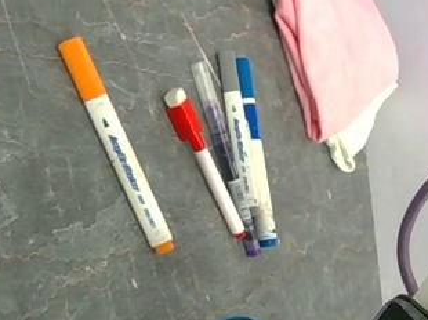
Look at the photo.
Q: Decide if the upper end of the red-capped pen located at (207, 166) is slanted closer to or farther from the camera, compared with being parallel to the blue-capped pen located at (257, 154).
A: closer
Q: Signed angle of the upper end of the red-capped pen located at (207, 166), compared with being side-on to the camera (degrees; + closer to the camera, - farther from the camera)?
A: 23
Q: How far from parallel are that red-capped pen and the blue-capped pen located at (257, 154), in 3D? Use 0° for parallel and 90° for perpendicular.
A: 38°
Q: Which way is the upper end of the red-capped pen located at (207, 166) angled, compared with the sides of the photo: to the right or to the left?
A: left
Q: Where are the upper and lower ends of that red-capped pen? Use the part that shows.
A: (171, 90) and (240, 238)
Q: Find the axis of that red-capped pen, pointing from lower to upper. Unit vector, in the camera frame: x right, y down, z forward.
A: (-0.38, -0.84, -0.39)
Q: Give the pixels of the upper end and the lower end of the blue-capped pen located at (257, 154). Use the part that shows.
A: (243, 56) and (269, 247)
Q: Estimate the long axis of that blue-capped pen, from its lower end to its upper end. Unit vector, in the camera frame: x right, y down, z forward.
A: (-0.13, -0.97, 0.20)
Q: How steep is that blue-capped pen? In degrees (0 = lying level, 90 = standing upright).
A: 0°
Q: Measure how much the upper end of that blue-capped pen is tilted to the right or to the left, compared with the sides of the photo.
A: 8° left
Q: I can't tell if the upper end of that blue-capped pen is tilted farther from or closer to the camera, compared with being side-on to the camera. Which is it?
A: farther
